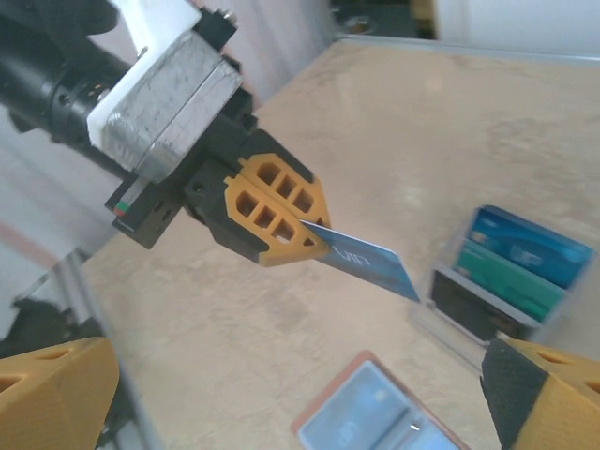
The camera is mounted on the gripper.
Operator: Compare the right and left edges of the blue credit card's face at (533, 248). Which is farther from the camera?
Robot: left
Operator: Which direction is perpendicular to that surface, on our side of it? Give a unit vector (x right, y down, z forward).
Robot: [-0.76, 0.03, -0.64]
